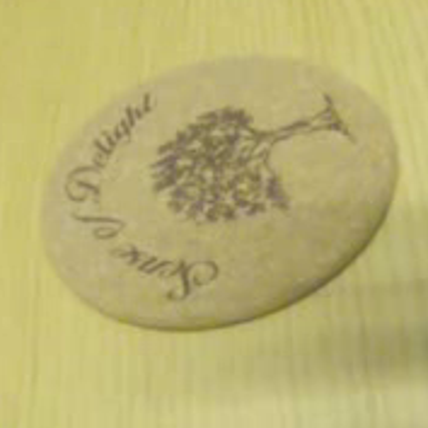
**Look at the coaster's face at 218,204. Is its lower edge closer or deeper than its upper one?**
Closer

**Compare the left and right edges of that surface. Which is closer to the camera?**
The right edge

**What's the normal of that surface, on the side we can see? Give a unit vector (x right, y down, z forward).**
x=-0.25, y=-0.56, z=-0.79

